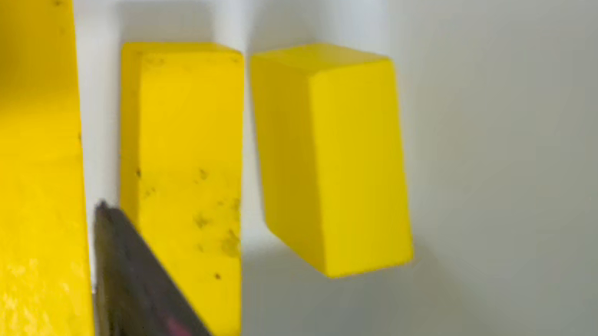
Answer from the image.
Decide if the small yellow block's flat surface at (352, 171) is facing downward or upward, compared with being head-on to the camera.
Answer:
Downward.
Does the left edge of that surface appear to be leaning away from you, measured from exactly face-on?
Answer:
No.
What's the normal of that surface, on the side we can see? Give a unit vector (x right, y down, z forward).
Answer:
(0.51, 0.34, -0.79)
